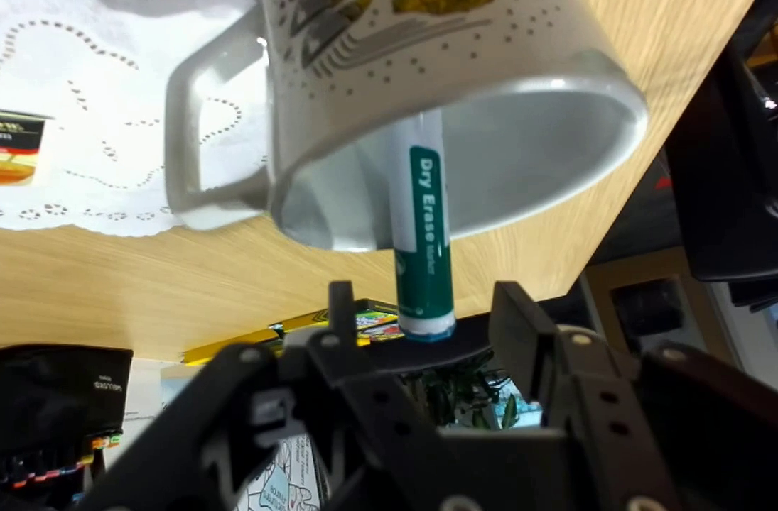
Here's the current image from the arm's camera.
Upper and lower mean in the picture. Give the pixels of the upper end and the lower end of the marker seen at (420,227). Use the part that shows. (412,112) and (428,341)
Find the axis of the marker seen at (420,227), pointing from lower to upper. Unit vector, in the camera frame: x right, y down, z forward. x=-0.09, y=-0.96, z=-0.25
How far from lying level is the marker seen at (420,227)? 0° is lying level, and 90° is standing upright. 60°
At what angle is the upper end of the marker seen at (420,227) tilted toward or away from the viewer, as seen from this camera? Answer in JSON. {"direction": "toward", "degrees": 13}
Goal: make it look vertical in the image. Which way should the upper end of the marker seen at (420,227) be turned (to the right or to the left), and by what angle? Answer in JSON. {"turn": "right", "degrees": 4}
